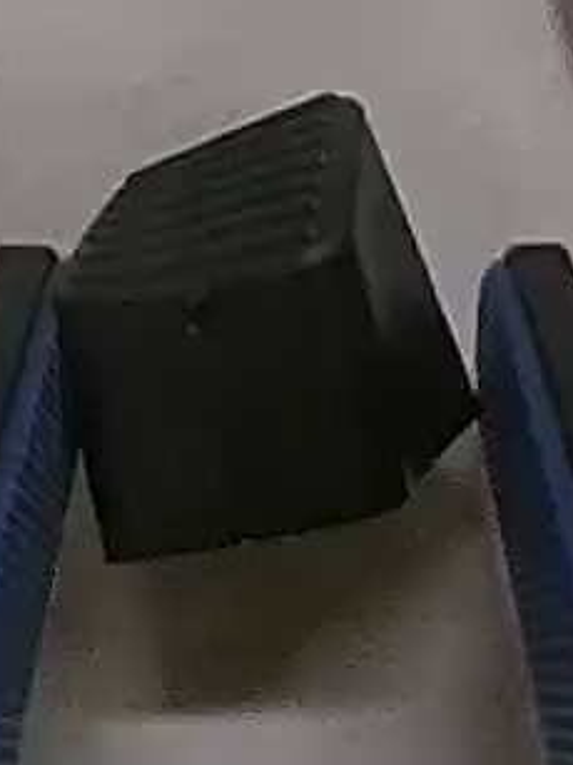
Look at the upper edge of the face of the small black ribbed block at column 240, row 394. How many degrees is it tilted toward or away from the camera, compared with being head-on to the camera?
Toward by 24 degrees.

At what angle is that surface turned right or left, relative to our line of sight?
Left by 6 degrees.

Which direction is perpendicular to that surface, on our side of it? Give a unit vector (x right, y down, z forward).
x=-0.06, y=0.40, z=-0.91

